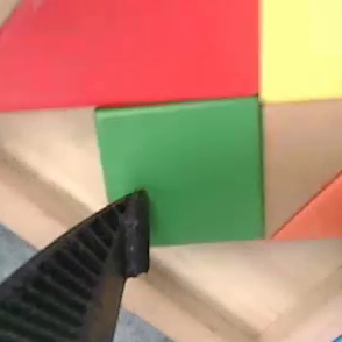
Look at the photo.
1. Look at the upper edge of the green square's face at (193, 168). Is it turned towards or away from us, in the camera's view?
towards
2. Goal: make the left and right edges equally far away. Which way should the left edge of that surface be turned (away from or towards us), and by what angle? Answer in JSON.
{"turn": "none", "degrees": 0}
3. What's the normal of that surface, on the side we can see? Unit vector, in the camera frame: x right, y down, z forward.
(-0.03, 0.47, -0.88)
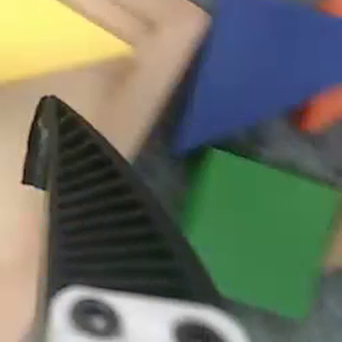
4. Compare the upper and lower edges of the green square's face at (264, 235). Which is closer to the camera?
upper
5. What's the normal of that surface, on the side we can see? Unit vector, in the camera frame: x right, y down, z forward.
(0.34, 0.27, -0.90)
